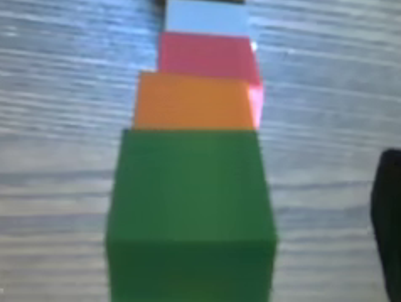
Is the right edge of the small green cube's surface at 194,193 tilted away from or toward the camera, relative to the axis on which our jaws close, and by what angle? toward by 1°
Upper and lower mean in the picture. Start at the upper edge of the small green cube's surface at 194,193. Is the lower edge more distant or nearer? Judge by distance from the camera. nearer
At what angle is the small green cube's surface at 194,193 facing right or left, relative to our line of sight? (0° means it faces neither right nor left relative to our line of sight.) right by 2°
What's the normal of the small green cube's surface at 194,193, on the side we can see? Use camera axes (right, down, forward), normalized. (0.02, -0.77, -0.64)
